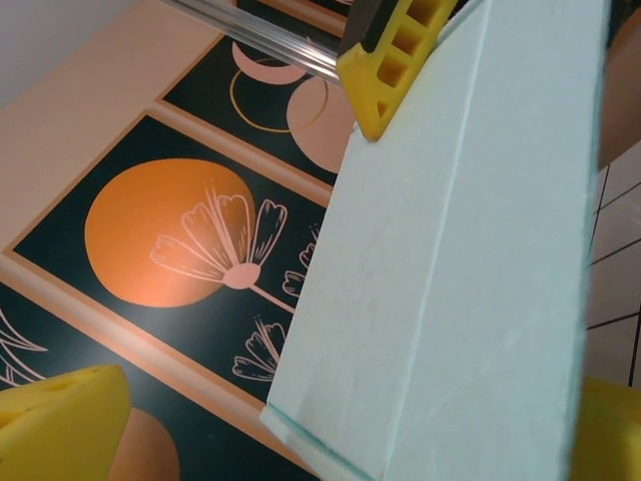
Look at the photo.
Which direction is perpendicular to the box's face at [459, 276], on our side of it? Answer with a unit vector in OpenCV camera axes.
x=-0.89, y=-0.37, z=-0.26
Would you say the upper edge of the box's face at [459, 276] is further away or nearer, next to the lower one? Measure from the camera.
further away
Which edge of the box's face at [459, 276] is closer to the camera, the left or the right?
right
